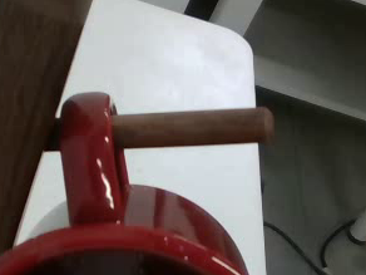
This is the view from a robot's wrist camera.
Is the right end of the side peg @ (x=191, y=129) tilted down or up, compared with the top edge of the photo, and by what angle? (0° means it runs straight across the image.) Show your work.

Ends: right (x=272, y=124); left (x=113, y=134)
Result: 4 degrees up

